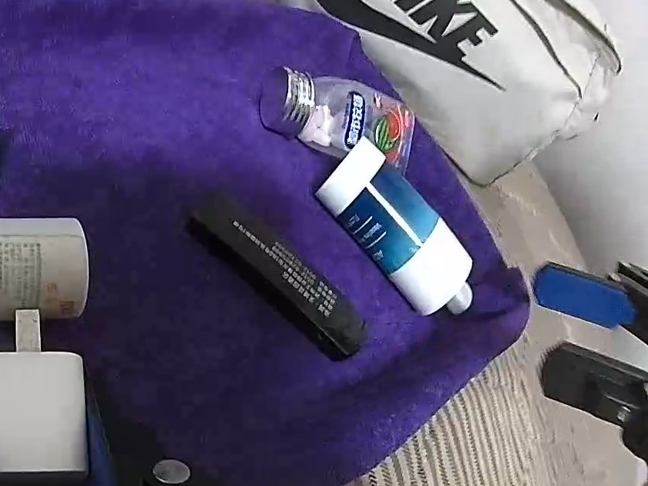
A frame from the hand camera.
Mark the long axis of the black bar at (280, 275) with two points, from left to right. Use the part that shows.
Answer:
(198, 203) and (357, 351)
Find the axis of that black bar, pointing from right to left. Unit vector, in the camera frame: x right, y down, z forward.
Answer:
[-0.74, -0.64, -0.20]
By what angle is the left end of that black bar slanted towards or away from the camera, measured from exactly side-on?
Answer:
Towards by 10°.
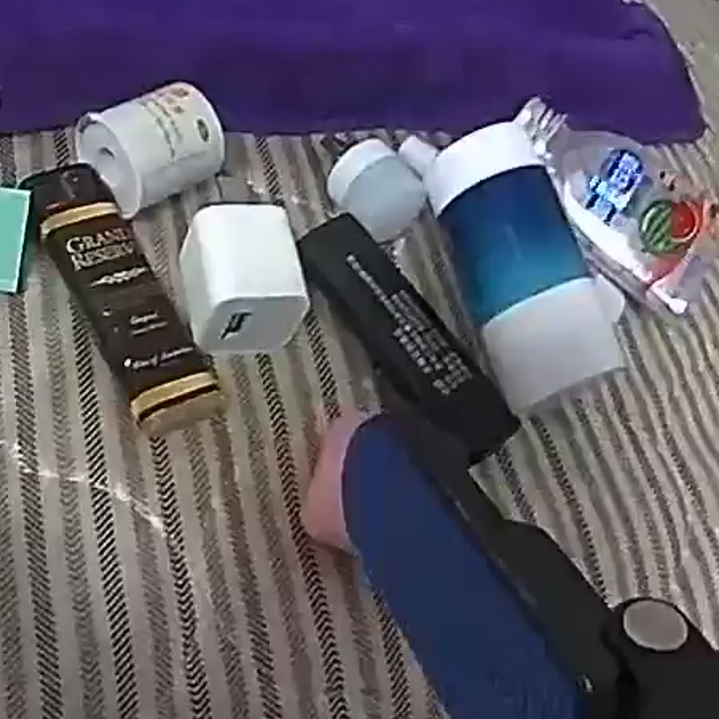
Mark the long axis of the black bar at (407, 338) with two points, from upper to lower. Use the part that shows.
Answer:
(314, 226) and (497, 452)
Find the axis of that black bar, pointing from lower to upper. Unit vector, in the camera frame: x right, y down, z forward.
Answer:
[-0.61, -0.76, 0.22]
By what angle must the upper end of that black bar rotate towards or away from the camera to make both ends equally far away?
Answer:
Turn it towards the camera by 12°.
